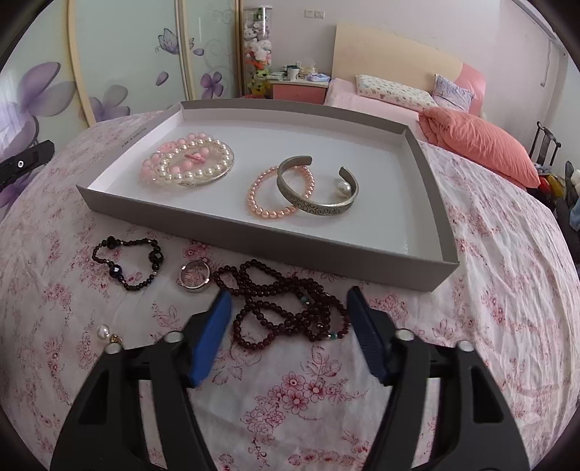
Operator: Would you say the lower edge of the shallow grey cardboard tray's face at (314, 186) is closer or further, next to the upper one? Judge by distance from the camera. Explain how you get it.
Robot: Normal (right, down, forward): [0.03, -0.61, -0.79]
Result: closer
